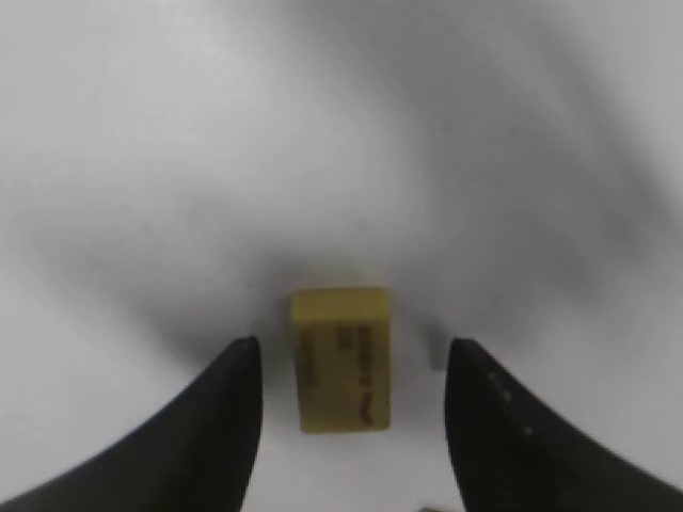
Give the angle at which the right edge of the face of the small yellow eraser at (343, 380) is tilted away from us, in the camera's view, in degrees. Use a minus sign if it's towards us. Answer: 2
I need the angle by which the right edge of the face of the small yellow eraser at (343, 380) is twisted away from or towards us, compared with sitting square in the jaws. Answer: 2 degrees away from us
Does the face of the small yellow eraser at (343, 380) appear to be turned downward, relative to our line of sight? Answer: yes
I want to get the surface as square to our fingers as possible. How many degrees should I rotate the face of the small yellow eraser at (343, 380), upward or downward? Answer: turn it 2 degrees upward
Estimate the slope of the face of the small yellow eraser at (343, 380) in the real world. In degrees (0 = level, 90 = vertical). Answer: 1 degree
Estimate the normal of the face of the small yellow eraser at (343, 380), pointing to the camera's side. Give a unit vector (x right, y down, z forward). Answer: [0.03, 0.42, -0.91]
